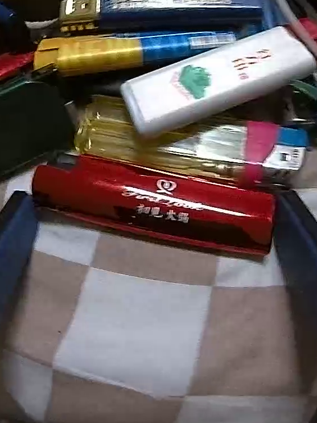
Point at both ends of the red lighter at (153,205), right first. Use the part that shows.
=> (274,228) and (34,174)
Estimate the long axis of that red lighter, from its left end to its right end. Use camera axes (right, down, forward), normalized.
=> x=0.97, y=0.22, z=-0.10
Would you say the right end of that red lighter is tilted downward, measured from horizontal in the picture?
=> Yes.
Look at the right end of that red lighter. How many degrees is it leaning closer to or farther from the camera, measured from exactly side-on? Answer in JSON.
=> {"direction": "closer", "degrees": 8}
